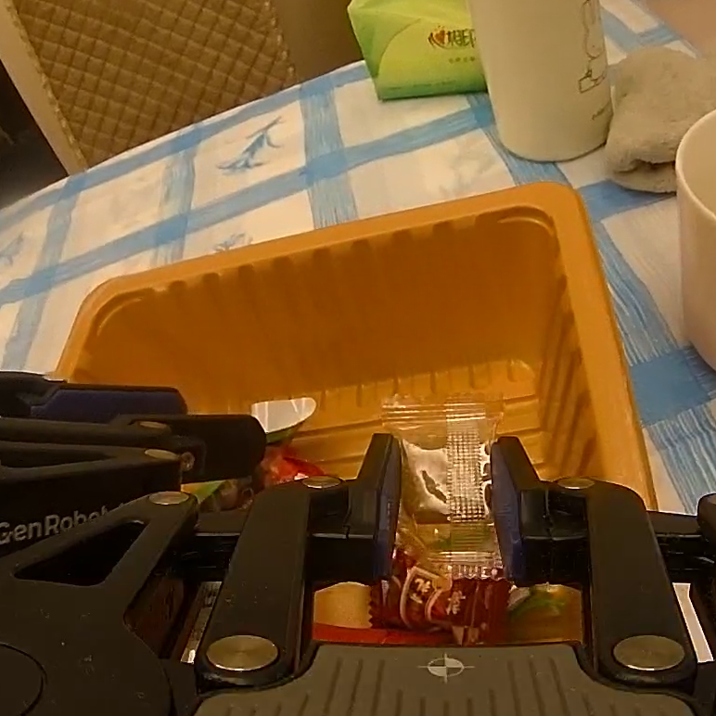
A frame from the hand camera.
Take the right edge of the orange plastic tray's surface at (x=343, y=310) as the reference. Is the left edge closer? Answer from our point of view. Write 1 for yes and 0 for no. 0
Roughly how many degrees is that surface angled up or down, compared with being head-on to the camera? 31 deg down
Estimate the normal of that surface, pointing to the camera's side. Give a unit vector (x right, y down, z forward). x=-0.15, y=0.57, z=-0.81
